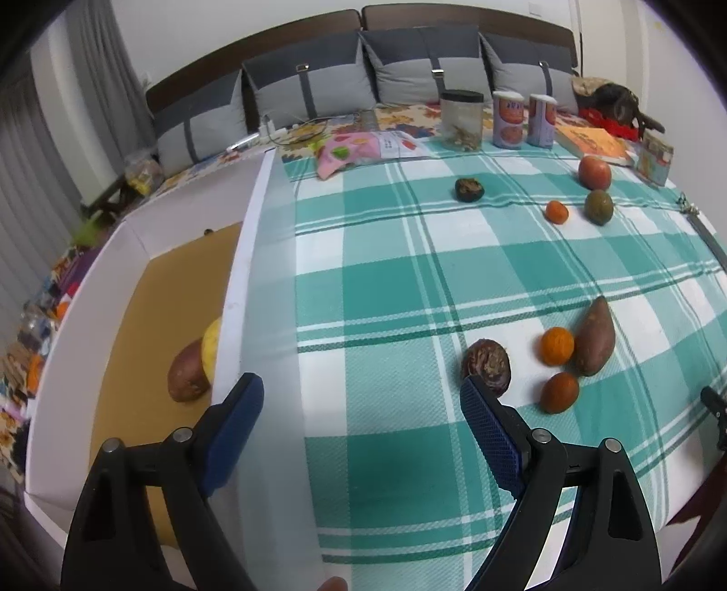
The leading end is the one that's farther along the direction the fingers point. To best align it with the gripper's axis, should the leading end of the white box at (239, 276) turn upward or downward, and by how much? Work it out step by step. Ends: upper (272, 150); lower (224, 406)
Axis, lower to upper (right, down, forward): [-0.18, -0.73, 0.66]
Fingers: [-0.02, -0.25, 0.97]
Result: turn it 34° downward
